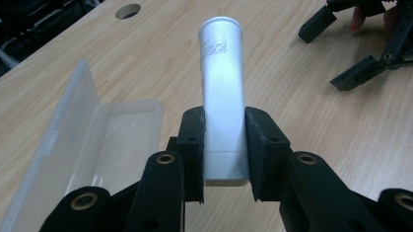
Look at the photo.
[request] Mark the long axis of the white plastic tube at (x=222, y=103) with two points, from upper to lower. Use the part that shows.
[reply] (x=220, y=16) and (x=225, y=185)
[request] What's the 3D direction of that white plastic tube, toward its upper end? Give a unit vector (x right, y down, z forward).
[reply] x=0.00, y=-0.94, z=0.35
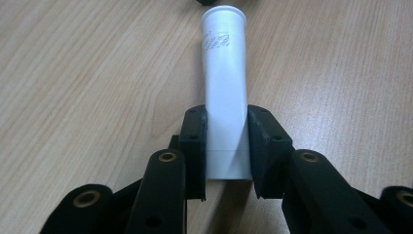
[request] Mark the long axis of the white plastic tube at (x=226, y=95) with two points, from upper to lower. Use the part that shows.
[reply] (x=222, y=6) and (x=229, y=179)
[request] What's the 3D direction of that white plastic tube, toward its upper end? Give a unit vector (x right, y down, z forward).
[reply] x=-0.02, y=-0.98, z=0.20
